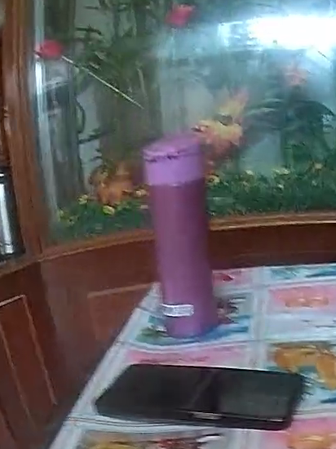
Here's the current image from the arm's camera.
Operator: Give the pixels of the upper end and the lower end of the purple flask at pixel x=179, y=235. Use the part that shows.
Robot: x=172, y=135 and x=191, y=337
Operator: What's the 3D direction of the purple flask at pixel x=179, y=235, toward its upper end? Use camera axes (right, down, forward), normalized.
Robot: (-0.13, -0.98, -0.15)
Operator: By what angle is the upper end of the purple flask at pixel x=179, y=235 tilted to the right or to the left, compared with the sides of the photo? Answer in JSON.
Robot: {"direction": "left", "degrees": 5}
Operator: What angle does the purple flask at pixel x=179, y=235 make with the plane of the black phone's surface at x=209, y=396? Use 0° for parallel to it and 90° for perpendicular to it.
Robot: 87 degrees
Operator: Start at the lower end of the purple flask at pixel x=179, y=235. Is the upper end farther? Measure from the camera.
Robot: No
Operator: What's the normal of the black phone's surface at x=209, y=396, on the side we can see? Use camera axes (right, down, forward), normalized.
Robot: (-0.10, -0.98, -0.18)
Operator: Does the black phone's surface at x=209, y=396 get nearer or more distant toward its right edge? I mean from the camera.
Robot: Nearer
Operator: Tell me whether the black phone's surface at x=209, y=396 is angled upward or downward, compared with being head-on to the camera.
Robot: Up
